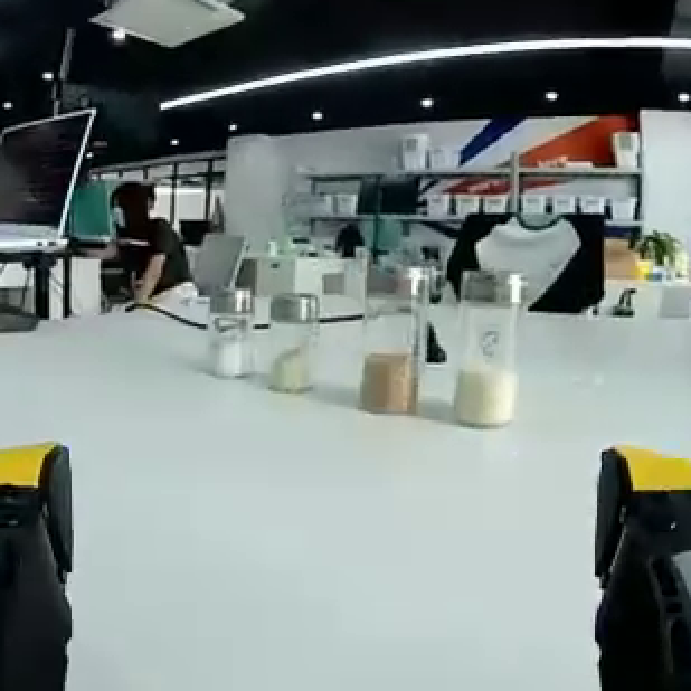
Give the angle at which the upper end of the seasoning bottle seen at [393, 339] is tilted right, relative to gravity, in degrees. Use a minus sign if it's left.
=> 2
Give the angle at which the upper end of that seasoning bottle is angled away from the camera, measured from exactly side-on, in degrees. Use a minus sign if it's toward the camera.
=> -9
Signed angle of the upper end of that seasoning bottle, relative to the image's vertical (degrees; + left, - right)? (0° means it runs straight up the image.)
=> -6
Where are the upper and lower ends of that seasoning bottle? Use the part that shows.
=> [400, 265] and [384, 413]
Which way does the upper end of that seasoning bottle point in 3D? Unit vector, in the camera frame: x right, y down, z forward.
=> [0.09, -0.98, -0.17]
